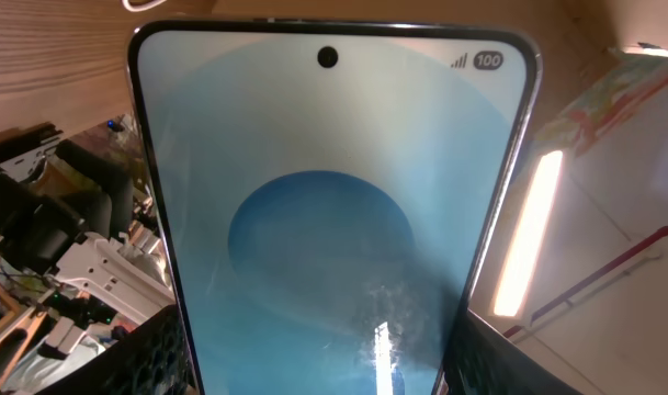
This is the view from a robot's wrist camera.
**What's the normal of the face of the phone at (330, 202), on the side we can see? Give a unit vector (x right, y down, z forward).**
[-0.01, 0.46, -0.89]

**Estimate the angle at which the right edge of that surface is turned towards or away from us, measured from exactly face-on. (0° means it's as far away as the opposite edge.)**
1 degree towards us

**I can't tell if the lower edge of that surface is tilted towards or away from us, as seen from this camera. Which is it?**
away from us

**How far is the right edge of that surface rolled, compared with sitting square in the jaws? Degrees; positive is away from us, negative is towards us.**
-3

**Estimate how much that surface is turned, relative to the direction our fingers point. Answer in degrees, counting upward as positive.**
-2

